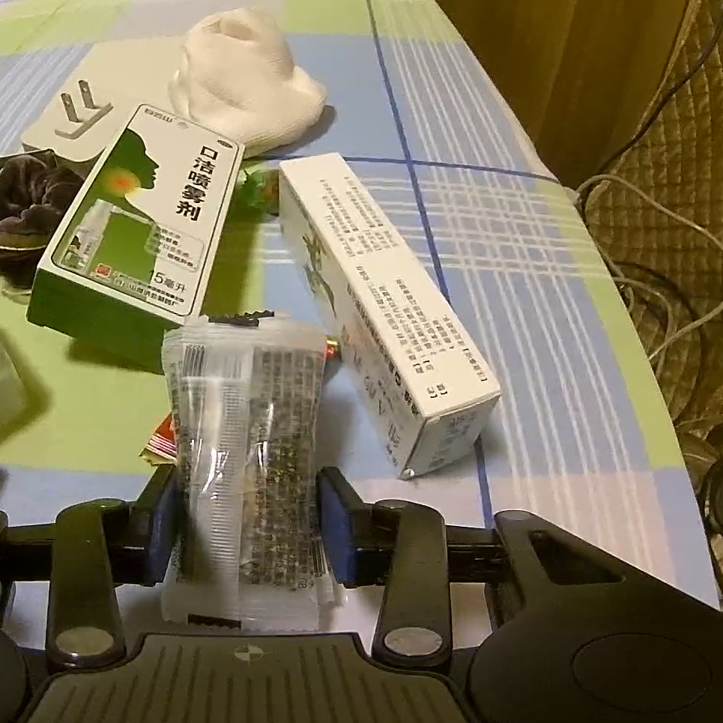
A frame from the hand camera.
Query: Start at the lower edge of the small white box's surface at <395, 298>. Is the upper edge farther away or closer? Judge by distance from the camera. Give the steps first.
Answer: Normal (right, down, forward): [0.08, -0.58, -0.81]
Result: Farther away.
